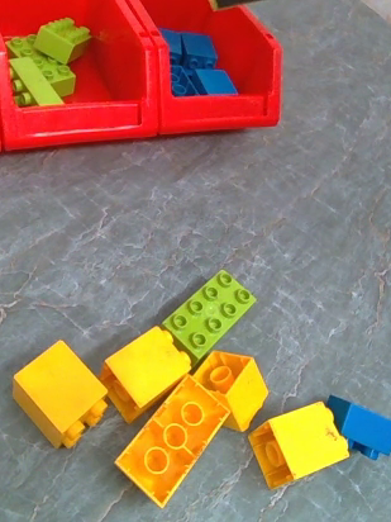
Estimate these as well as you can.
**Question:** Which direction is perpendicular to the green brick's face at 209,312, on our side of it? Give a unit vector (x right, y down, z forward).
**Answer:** [0.27, -0.55, -0.79]

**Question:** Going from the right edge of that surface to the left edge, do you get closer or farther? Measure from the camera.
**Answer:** closer

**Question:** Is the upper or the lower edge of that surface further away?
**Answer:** upper

